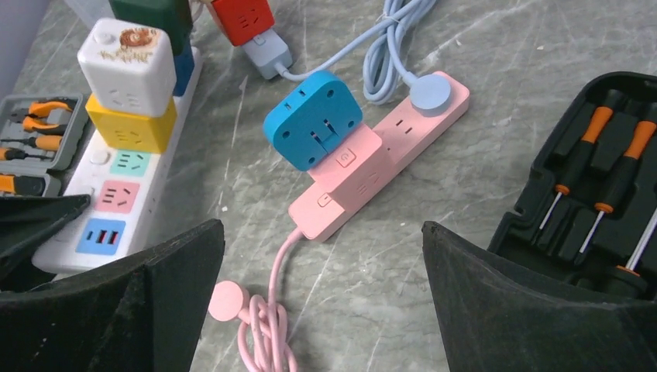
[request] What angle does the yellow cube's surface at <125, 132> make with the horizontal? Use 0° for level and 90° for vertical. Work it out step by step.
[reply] Normal (right, down, forward): (-0.02, 0.86, -0.51)
Up: (-0.33, -0.28, -0.90)
Result: 77°
